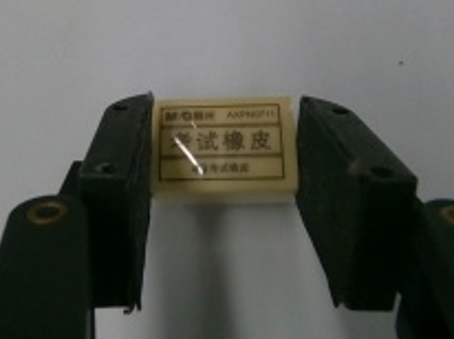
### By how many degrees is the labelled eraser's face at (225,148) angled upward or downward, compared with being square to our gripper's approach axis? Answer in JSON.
{"direction": "up", "degrees": 42}

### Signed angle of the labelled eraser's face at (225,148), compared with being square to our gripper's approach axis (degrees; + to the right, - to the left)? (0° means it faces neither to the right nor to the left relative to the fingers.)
-9

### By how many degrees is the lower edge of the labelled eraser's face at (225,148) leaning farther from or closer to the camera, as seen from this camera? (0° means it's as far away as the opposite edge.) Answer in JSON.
{"direction": "closer", "degrees": 18}

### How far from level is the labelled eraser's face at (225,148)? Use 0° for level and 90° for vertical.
4°

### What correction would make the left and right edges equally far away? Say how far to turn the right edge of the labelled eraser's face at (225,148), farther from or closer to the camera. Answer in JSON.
{"turn": "farther", "degrees": 1}

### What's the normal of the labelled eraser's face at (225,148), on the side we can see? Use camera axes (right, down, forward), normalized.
[-0.01, -0.26, -0.96]

